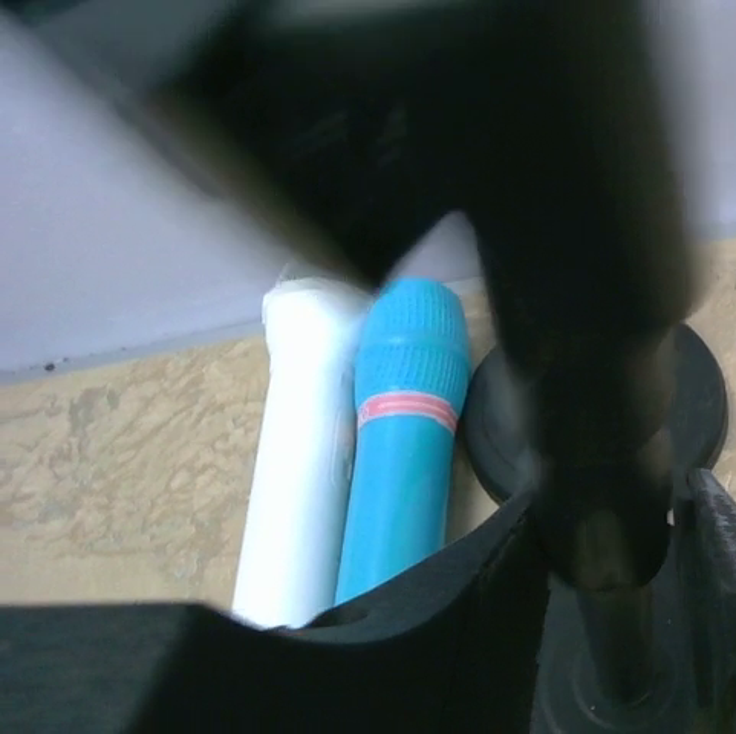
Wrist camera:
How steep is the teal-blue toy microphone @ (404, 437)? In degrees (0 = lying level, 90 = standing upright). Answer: 6°.
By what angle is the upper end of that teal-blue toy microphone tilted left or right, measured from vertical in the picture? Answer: Right by 7°.
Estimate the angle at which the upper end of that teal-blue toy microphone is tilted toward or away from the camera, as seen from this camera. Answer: Away by 27°.
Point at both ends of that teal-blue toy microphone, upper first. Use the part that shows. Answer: (422, 279) and (385, 603)
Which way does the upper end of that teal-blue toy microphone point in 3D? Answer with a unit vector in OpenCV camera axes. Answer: [0.13, -0.85, 0.51]
